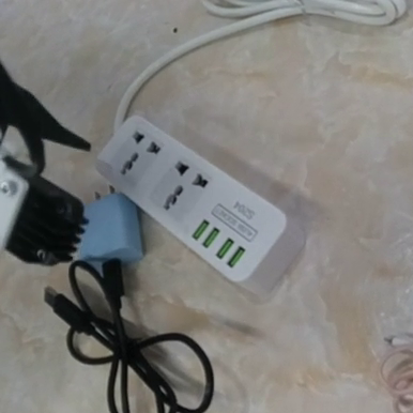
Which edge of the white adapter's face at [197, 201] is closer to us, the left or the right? Right.
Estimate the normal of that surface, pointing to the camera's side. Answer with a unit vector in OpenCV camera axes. x=-0.48, y=-0.38, z=-0.79
